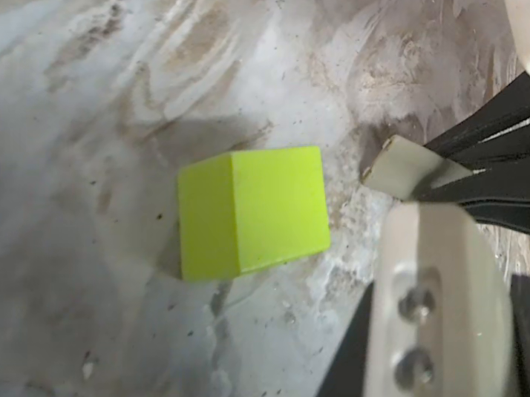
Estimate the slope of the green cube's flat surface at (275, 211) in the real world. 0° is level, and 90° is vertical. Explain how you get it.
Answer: Normal (right, down, forward): [0.55, -0.11, -0.83]
Up: [0.54, -0.11, -0.83]
Result: 0 deg
